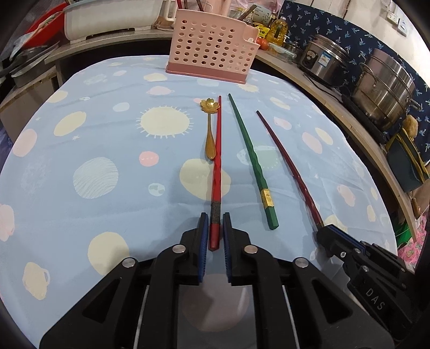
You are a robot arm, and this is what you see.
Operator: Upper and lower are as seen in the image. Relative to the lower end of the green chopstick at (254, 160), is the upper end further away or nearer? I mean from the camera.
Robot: Further away.
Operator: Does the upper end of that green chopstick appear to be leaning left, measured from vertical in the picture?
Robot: Yes.
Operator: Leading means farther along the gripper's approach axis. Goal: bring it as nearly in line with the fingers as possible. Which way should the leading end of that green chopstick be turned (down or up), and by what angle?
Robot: Turn it 38 deg down.
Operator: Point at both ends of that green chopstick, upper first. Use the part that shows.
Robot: (229, 93) and (275, 229)
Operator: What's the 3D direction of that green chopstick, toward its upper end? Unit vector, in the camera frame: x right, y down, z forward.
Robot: x=-0.11, y=-0.80, z=0.59
